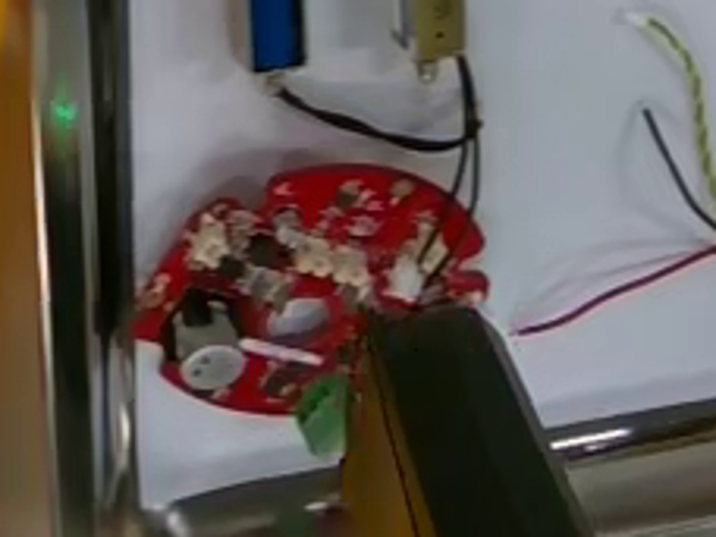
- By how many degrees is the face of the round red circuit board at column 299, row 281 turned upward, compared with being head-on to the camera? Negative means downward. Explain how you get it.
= Normal (right, down, forward): [0.28, 0.73, -0.62]
Result: -50
